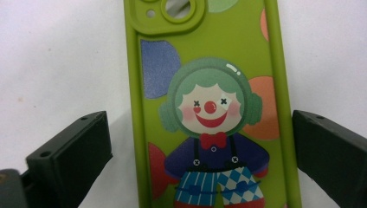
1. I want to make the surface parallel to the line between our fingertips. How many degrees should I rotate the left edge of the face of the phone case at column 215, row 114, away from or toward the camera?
turn it toward the camera by 3°
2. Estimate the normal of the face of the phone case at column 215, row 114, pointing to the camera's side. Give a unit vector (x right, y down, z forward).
(-0.05, -0.05, -1.00)
